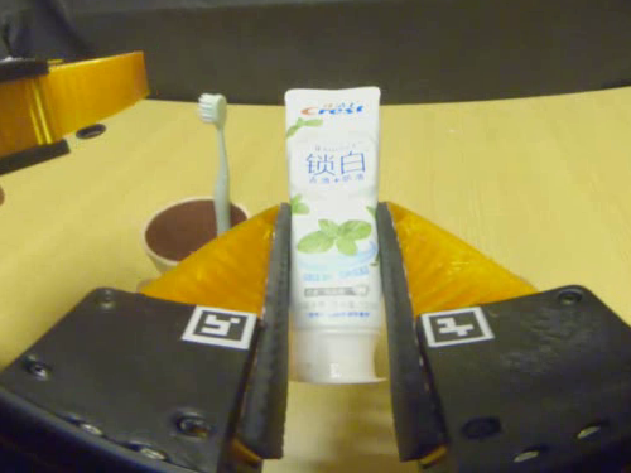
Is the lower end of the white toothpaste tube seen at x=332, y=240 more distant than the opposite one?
no
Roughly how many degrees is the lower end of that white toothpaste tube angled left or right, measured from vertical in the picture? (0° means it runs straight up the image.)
3 degrees right
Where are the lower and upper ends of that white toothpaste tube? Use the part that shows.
x=342, y=383 and x=325, y=88
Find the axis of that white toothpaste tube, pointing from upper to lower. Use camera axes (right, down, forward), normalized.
[0.03, 0.99, -0.13]
